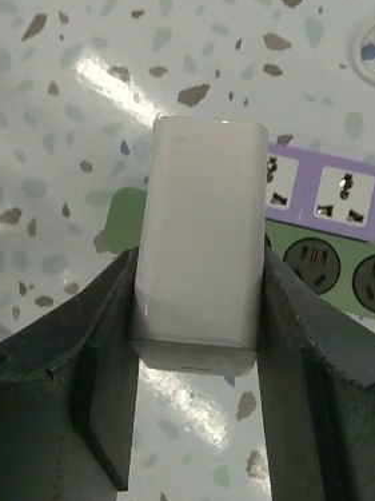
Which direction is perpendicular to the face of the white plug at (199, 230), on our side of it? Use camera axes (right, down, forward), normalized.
x=0.00, y=-0.26, z=-0.97
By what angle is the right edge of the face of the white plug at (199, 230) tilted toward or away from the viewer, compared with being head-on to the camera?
2° away from the viewer
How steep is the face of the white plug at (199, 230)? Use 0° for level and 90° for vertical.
17°
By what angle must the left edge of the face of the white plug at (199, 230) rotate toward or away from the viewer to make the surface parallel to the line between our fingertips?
turn it 2° away from the viewer
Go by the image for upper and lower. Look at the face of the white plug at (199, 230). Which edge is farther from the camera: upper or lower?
the upper edge
